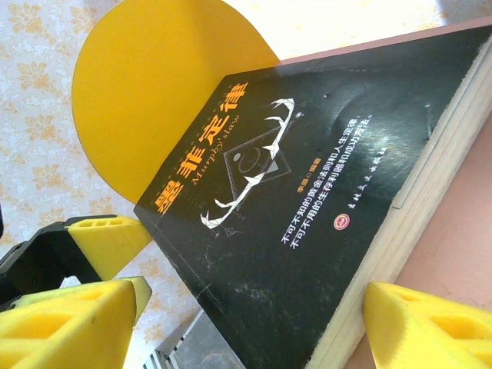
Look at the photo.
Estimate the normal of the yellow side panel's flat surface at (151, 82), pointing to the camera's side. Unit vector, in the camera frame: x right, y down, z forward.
(0.51, 0.22, -0.83)
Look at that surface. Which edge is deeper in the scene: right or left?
Right.
